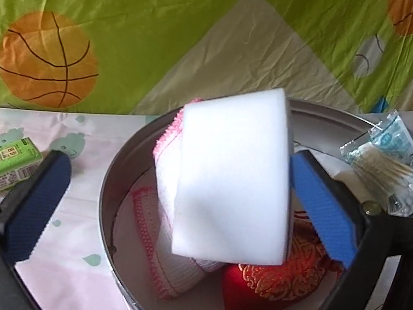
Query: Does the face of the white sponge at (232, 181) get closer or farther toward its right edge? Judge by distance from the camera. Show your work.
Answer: Normal (right, down, forward): x=-0.46, y=-0.11, z=-0.88
Result: Closer.
